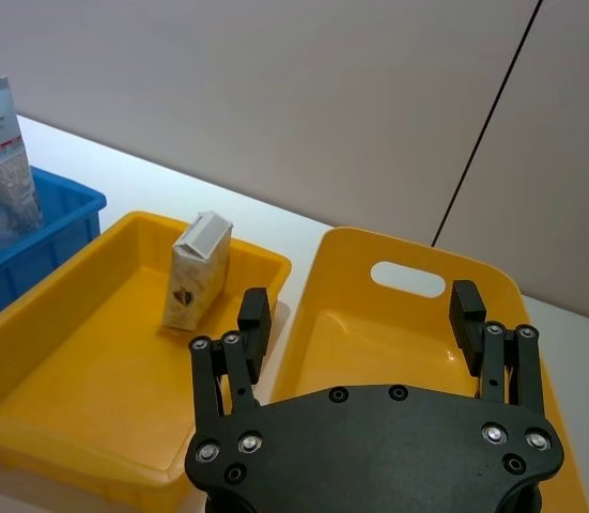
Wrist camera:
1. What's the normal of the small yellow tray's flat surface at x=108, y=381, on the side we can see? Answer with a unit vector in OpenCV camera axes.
x=0.17, y=-0.78, z=-0.60
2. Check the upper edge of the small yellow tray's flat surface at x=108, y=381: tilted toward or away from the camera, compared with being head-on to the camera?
away
